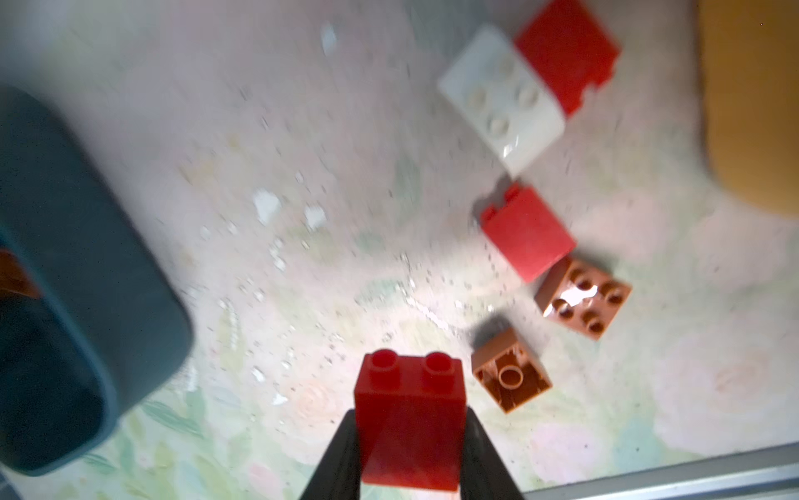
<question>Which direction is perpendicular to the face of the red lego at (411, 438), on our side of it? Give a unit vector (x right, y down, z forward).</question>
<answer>(-0.09, 0.26, -0.96)</answer>
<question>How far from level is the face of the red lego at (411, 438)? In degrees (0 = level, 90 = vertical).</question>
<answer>7°</answer>
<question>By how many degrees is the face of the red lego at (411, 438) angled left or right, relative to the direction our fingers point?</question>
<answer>5° left</answer>
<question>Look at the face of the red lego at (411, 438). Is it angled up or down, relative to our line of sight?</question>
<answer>down</answer>
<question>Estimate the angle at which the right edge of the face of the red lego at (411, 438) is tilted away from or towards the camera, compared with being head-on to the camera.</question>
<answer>5° towards the camera</answer>
